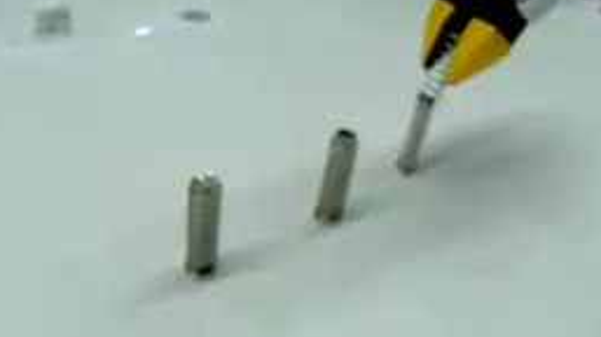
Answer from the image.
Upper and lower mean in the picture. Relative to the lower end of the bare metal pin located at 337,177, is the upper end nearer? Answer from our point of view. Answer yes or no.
yes
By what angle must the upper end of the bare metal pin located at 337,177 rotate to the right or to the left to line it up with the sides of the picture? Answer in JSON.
{"turn": "left", "degrees": 13}
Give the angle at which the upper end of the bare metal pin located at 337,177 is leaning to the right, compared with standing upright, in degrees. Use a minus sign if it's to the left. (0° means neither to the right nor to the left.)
-1
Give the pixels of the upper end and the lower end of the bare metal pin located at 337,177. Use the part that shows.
347,130 and 326,224
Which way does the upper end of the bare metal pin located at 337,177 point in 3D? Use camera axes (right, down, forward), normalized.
(0.14, -0.82, -0.56)
